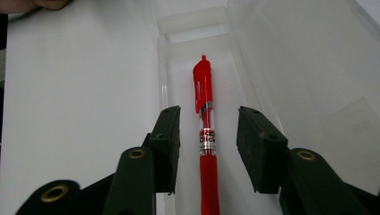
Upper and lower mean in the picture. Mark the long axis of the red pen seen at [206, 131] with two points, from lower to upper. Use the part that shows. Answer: [211, 214] and [201, 56]
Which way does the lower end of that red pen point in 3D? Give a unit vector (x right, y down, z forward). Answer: (0.02, 0.87, -0.50)
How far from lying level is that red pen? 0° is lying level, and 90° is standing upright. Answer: 0°
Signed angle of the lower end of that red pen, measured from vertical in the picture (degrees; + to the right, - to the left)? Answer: 4
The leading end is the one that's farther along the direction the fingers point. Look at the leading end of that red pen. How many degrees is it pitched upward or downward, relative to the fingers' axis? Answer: 42° up
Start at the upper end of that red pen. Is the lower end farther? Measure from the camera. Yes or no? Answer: no
